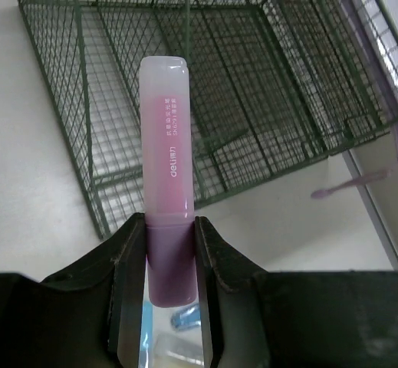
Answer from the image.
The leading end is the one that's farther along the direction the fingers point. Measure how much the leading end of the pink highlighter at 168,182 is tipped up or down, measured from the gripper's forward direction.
38 deg up
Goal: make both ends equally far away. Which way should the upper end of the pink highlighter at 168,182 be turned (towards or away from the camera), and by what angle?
Turn it 3 deg towards the camera
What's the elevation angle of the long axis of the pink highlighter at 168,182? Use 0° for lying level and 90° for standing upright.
12 deg
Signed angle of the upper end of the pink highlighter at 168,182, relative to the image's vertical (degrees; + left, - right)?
2
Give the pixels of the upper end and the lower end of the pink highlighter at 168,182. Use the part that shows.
164,56 and 173,306
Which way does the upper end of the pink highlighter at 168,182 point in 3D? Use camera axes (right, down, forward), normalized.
[-0.04, -1.00, 0.03]
